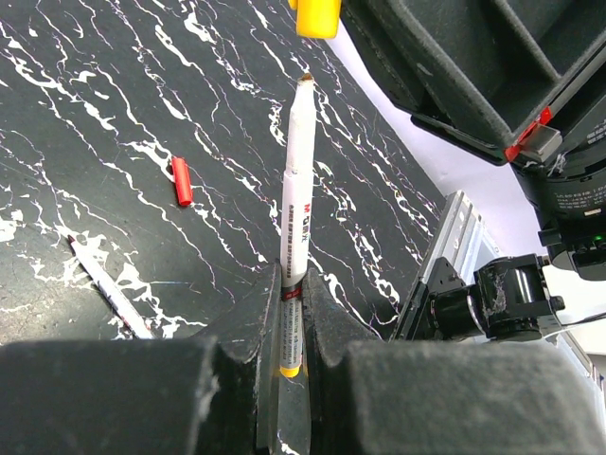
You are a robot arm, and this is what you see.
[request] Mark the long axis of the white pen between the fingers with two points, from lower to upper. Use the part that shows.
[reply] (288, 376) and (303, 73)
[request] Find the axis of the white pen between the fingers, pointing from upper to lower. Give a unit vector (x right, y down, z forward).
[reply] [-0.05, 0.88, 0.47]
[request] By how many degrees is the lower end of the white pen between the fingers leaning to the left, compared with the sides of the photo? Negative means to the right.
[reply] 3
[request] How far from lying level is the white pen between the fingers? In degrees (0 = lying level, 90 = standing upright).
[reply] 43 degrees
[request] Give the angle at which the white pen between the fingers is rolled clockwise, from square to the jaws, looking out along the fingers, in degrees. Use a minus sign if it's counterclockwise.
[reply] 3
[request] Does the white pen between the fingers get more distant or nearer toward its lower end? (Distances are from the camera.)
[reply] more distant
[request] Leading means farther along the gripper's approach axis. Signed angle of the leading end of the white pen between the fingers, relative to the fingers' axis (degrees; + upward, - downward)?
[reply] 69
